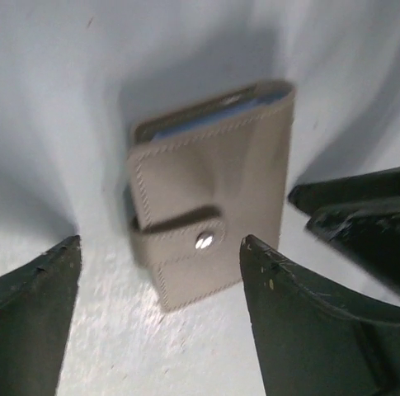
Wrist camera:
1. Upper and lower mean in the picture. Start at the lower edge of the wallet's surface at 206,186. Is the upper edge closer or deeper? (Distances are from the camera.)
Closer.
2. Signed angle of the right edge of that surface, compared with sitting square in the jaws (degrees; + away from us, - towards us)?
26
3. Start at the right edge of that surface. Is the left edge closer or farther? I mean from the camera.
Closer.
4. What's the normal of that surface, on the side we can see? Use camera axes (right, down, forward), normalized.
(0.51, 0.51, -0.69)
